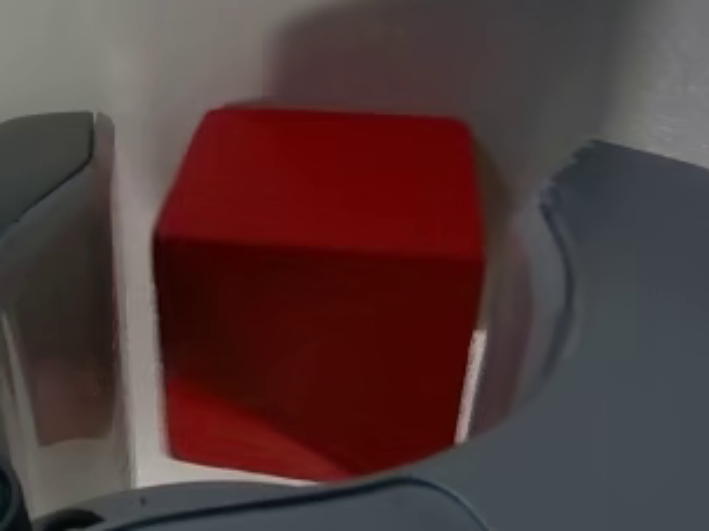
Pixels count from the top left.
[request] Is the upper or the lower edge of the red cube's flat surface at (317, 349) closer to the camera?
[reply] upper
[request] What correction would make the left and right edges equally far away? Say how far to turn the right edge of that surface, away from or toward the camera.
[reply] turn it away from the camera by 6°
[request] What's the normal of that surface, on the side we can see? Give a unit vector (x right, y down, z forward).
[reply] [-0.04, 0.47, -0.88]
